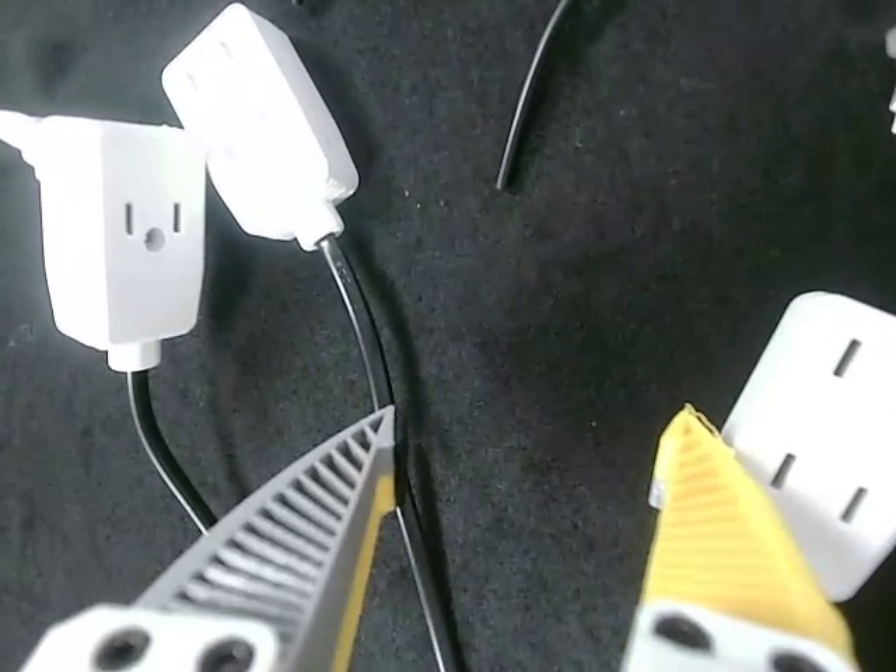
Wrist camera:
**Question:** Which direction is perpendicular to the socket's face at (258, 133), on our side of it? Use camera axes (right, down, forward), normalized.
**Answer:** [-0.26, 0.14, -0.96]

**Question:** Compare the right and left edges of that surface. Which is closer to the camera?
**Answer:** right

